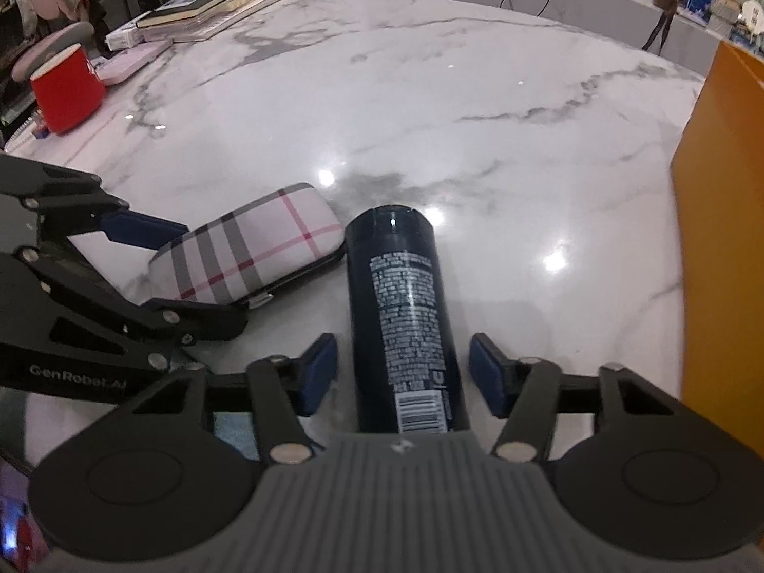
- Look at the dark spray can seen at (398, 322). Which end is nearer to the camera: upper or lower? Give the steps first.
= Ends: lower (413, 438); upper (383, 205)
Axis, upper to lower (right, down, forward): x=0.09, y=0.86, z=-0.50
Result: Lower
